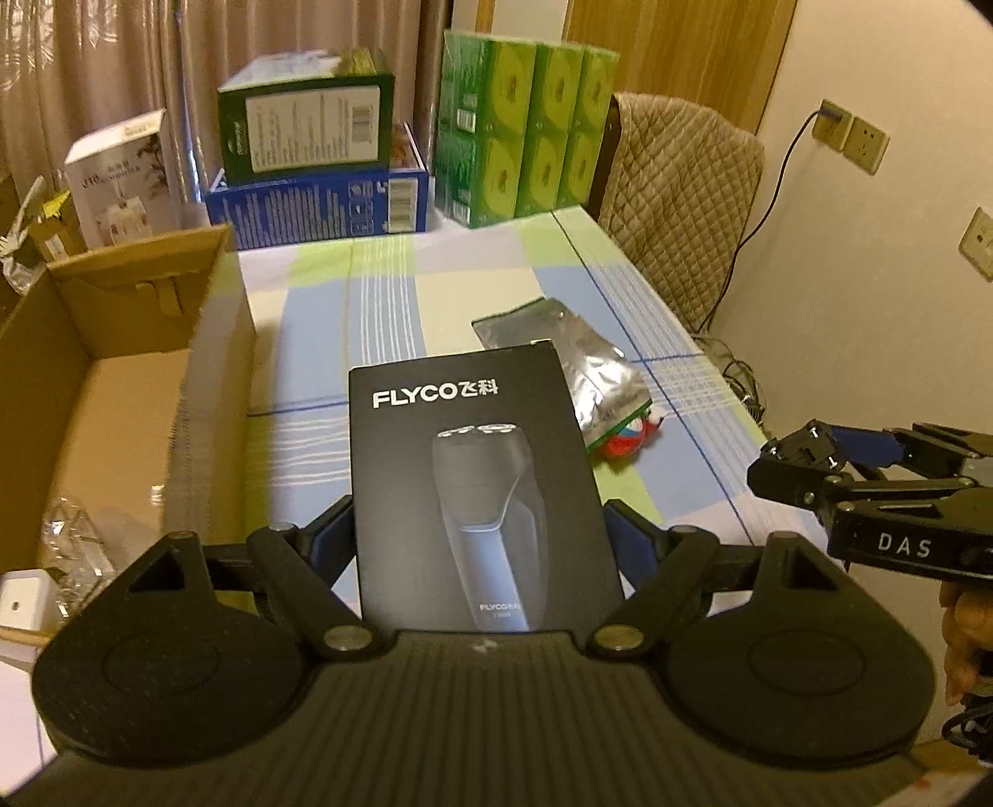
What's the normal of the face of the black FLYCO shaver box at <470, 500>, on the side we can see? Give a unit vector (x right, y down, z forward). x=0.00, y=-0.52, z=-0.86
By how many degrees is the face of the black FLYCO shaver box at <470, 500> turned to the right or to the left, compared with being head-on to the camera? 3 degrees left
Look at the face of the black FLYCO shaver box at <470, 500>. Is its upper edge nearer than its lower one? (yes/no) No
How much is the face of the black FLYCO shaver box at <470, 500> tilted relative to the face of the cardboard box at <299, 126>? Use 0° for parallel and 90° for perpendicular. 84 degrees
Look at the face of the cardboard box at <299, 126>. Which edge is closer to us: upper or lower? Upper
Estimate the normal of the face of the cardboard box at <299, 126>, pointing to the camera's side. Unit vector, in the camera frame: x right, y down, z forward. x=0.27, y=0.76, z=-0.59
